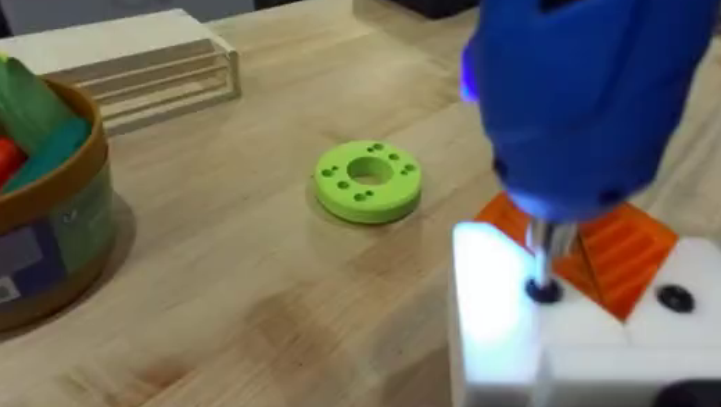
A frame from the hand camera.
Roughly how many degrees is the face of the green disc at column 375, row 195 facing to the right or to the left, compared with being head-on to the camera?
6° right
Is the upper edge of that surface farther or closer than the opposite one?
Farther
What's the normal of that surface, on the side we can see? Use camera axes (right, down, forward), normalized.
[0.05, -0.73, -0.68]
